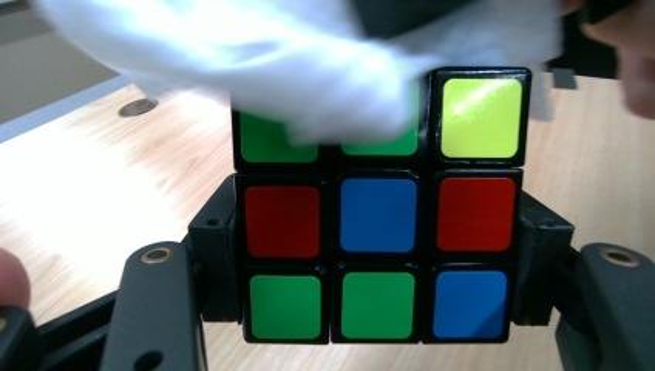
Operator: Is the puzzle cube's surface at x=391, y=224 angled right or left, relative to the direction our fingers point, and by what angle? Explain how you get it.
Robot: Normal (right, down, forward): x=-0.06, y=0.15, z=-0.99
Fingers: x=0.00, y=-0.30, z=0.95
Result: left by 3°
